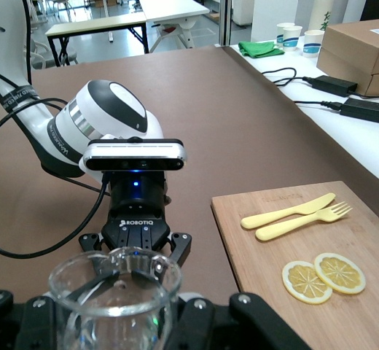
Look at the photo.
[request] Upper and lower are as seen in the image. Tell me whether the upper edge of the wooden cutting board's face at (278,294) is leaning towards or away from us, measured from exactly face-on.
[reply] away from us
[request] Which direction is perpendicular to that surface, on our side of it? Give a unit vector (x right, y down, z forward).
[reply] (-0.02, -0.78, -0.62)
